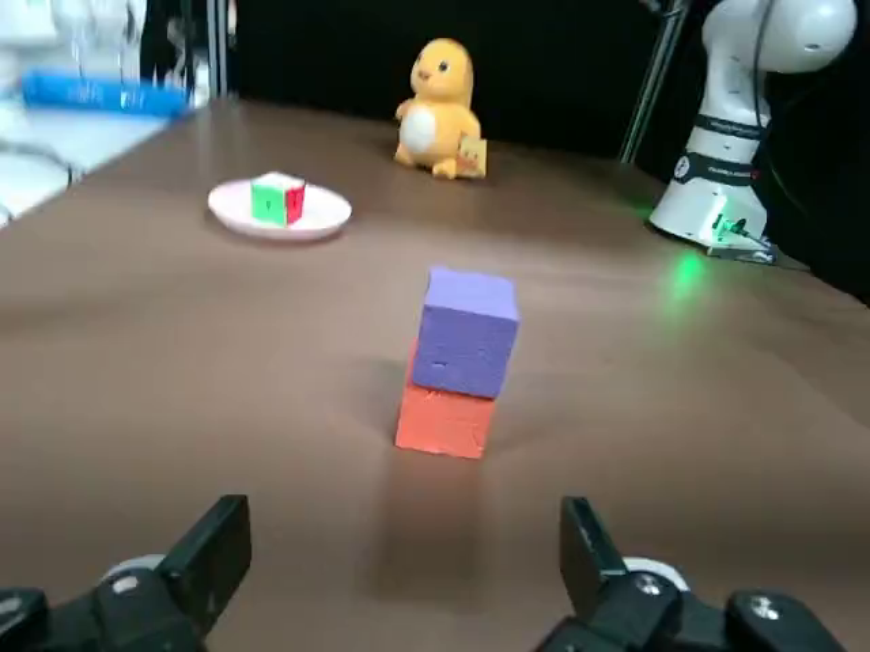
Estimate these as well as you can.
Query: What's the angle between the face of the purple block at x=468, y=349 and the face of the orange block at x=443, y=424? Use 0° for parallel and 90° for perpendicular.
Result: 1 degree.
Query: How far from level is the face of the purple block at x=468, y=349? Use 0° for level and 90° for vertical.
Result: 90 degrees.
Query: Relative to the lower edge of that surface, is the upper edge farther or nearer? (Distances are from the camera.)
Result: Nearer.
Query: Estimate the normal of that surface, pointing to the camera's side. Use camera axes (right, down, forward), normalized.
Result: x=-0.07, y=0.49, z=-0.87
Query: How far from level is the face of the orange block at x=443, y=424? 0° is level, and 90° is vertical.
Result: 90 degrees.
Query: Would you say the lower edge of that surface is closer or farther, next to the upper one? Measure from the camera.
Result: Farther.
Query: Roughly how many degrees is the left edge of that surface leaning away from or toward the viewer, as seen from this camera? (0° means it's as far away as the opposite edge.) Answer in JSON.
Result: {"direction": "away", "degrees": 4}
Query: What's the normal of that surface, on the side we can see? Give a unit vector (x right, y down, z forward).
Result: x=-0.06, y=0.50, z=-0.86
